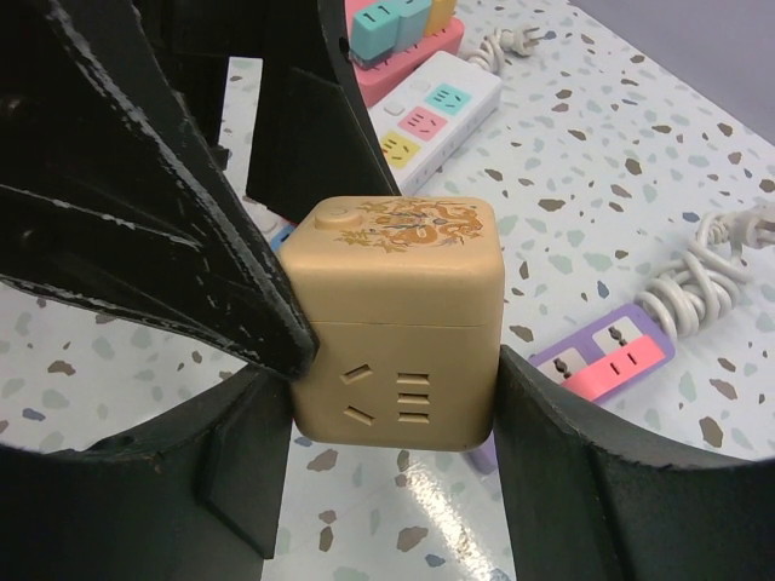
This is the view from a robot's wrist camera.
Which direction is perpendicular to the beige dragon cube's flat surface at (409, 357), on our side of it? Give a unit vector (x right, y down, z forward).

x=-0.11, y=0.46, z=-0.88

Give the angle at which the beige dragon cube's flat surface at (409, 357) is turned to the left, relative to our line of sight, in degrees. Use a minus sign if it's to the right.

5

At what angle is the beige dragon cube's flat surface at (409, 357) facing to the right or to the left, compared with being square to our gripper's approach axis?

6° to the left

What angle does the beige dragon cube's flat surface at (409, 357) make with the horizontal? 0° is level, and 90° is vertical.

58°

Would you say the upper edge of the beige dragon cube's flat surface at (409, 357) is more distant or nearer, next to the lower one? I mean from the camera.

nearer

